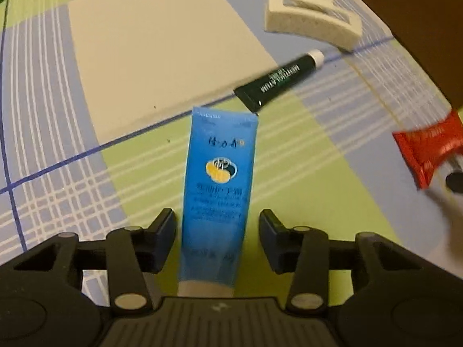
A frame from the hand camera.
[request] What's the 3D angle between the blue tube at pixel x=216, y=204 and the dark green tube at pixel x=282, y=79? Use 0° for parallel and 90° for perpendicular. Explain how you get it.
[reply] Ends: upper x=226, y=109; lower x=207, y=299
Axis, lower to upper (right, down, forward): (0.10, -0.98, -0.19)
Other ends: right x=324, y=55; left x=240, y=104
Other axis, left to right: (0.81, -0.54, 0.21)
Result: 55°
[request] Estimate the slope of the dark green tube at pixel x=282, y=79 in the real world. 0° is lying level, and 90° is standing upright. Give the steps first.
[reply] Ends: right x=324, y=55; left x=240, y=104
Axis, left to right (right, down, forward): (0.81, -0.54, 0.21)
Up: (0.13, -0.35, -0.93)
Result: 5°
